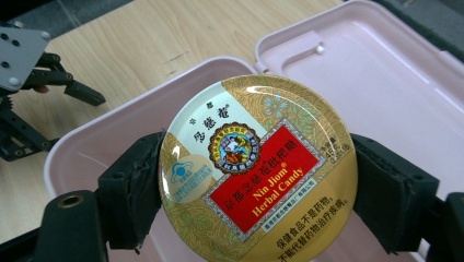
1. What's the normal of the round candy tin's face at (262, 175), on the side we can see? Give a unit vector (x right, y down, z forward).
[0.00, -0.09, -1.00]
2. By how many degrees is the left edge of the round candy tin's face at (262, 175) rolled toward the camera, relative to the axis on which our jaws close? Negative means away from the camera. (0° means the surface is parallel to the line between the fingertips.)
0
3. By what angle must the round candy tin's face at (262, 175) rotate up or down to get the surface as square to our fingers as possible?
Turn it down by 23°
